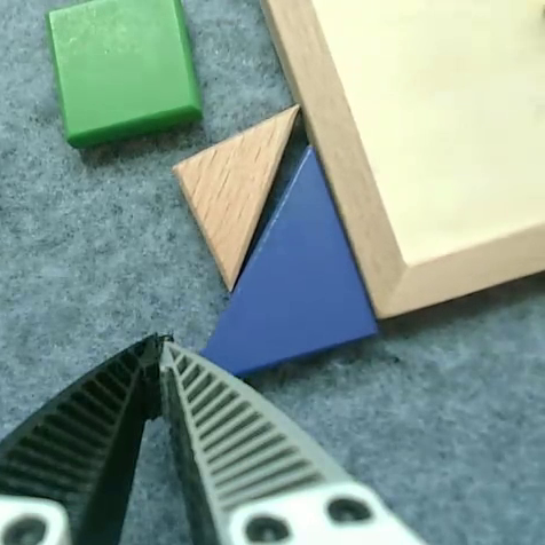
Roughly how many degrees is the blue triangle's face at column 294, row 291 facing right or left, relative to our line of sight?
6° right.
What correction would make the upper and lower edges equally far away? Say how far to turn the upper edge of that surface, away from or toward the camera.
Turn it 3° toward the camera.
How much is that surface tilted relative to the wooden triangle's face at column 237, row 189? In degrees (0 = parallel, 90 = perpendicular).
1°.
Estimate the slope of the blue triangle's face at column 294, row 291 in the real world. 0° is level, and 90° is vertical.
1°.
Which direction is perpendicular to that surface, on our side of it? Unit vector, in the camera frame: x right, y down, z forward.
[0.07, -0.09, -0.99]
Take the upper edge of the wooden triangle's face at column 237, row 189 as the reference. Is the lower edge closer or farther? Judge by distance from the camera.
Closer.
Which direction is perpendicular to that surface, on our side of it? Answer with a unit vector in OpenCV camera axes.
[0.06, -0.09, -0.99]
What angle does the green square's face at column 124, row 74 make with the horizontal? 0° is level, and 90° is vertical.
0°.
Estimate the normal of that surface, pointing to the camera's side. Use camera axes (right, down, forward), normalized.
[0.07, -0.06, -1.00]
